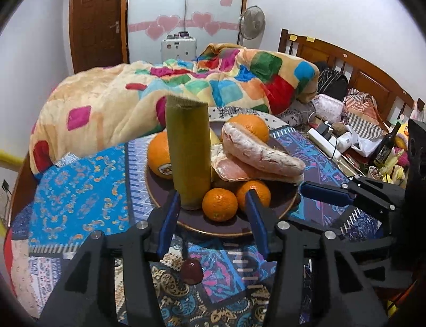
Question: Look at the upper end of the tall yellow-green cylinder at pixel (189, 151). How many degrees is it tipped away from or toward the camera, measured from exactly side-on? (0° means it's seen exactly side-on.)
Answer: 31° toward.

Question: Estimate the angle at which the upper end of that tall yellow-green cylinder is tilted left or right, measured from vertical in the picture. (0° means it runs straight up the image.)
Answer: 4° left.

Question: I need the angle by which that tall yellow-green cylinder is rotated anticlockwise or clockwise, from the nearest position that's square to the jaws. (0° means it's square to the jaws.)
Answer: 1° anticlockwise.

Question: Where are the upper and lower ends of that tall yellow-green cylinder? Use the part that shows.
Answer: (186, 93) and (194, 209)

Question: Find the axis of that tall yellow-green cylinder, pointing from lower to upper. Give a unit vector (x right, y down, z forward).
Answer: [0.00, -0.86, -0.52]

